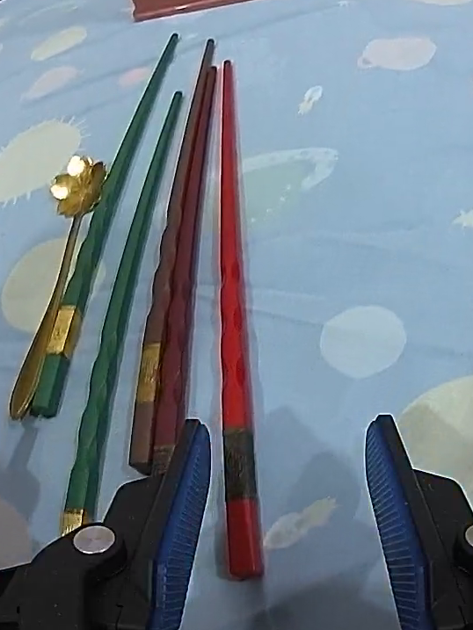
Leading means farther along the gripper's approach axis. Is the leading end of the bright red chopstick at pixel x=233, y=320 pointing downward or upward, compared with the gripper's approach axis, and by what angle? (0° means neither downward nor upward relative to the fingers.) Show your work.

Ends: upper x=229, y=61; lower x=247, y=578
Axis, lower to upper (right, down, forward): (-0.03, -0.81, 0.59)
Fingers: (0.09, -0.28, 0.96)
Result: up by 38°

